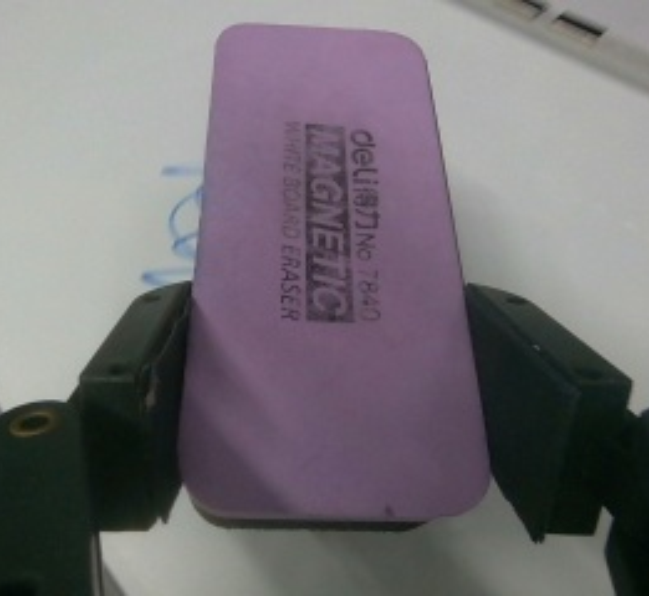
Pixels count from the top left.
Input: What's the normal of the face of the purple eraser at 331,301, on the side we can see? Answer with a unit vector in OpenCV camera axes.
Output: [0.10, -0.42, -0.90]
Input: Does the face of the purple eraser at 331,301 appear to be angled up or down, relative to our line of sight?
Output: Up
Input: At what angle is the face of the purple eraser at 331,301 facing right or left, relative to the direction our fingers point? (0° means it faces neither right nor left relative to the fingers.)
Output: 0°
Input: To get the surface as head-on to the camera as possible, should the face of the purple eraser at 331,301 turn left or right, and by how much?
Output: Turn it 7° left
